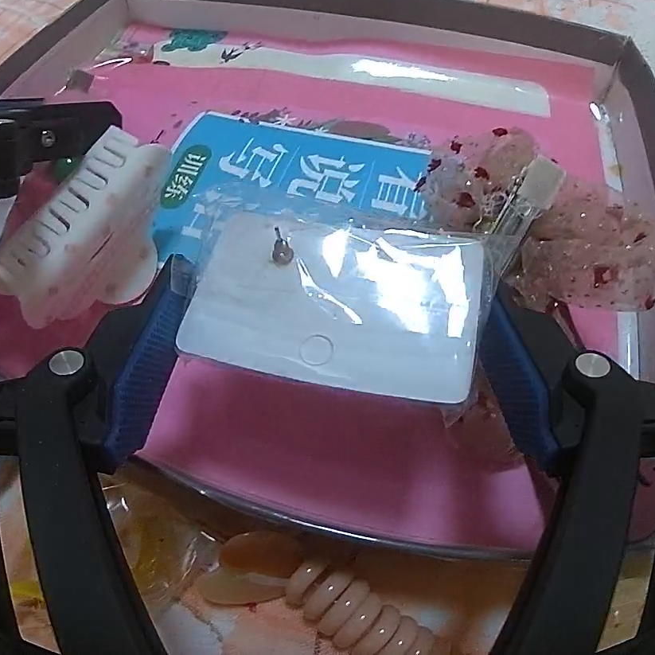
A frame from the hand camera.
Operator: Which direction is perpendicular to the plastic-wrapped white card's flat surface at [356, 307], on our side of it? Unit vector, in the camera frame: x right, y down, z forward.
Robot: (-0.17, -0.29, -0.94)
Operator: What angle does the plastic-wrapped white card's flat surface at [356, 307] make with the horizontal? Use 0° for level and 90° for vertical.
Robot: 12°
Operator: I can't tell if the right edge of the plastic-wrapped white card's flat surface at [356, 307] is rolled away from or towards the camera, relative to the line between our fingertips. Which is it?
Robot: Towards
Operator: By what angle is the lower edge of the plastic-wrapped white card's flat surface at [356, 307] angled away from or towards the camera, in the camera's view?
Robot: Towards by 19°
